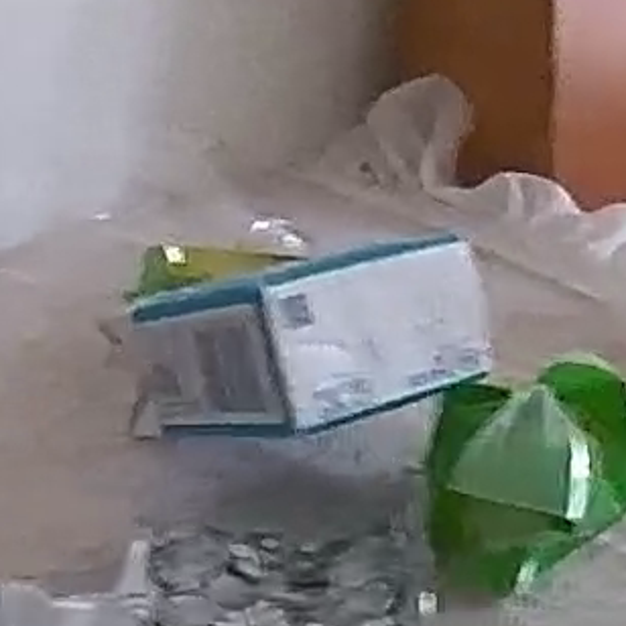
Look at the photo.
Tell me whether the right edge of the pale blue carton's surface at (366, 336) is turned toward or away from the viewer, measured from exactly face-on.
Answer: away
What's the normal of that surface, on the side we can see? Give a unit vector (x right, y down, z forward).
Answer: x=0.51, y=-0.04, z=-0.86
